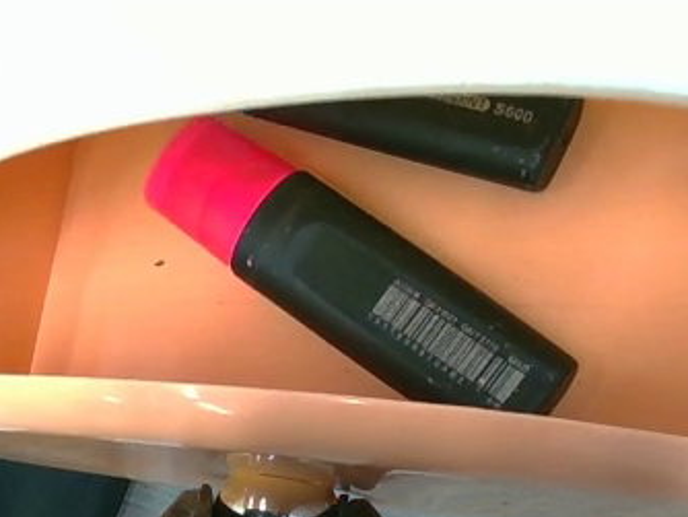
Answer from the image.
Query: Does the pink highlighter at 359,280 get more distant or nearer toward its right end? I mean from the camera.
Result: Nearer
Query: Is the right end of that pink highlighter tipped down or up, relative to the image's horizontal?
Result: Down
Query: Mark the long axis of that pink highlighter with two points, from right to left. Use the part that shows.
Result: 549,411 and 164,148
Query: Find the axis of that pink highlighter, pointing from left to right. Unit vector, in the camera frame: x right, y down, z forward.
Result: [0.76, 0.51, -0.40]
